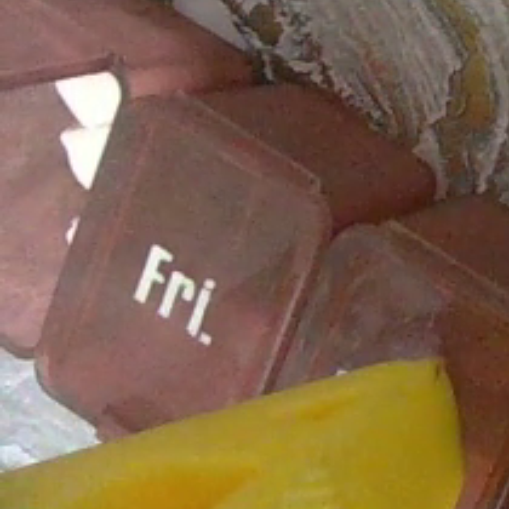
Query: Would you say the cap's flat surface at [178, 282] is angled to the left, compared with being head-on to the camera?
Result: Yes.
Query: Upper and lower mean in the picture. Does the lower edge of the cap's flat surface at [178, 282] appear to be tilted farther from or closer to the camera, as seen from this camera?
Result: Farther.
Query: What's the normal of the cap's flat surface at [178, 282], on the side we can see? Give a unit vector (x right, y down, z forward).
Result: (-0.69, 0.20, -0.69)
